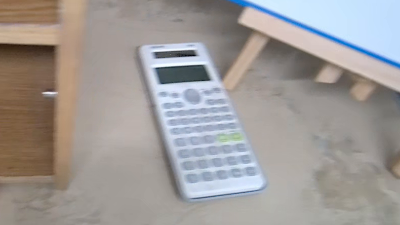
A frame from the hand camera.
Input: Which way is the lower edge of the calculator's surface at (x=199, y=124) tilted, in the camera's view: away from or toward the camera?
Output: Toward
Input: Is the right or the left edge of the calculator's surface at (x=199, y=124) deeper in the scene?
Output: Right
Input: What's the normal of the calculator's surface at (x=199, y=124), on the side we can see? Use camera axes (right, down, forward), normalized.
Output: (0.36, -0.57, -0.74)
